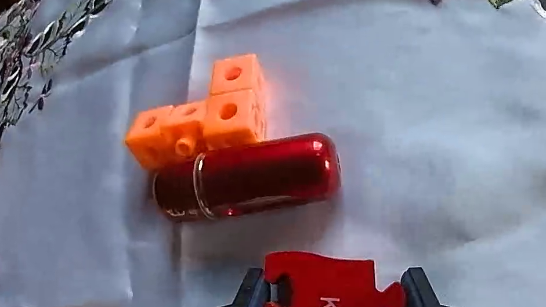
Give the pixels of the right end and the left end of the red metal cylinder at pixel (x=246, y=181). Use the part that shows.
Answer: (x=339, y=163) and (x=154, y=200)
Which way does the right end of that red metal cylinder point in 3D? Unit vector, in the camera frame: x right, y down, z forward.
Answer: [0.96, -0.19, -0.20]
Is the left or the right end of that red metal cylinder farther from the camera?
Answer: Left
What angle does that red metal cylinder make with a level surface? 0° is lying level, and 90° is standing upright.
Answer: 3°
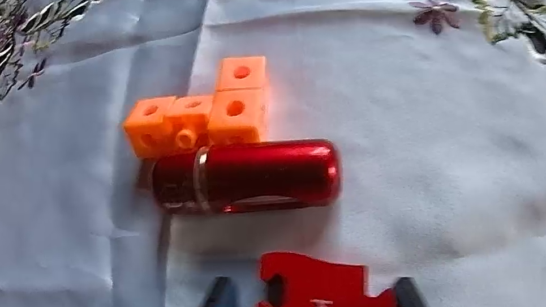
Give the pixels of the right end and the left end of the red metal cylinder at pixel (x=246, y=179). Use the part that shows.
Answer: (x=340, y=172) and (x=152, y=188)
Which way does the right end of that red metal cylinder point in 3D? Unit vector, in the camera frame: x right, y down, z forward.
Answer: [0.99, -0.08, -0.10]
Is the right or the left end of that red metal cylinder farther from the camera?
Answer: Left
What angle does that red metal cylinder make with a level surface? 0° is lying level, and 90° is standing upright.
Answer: 2°
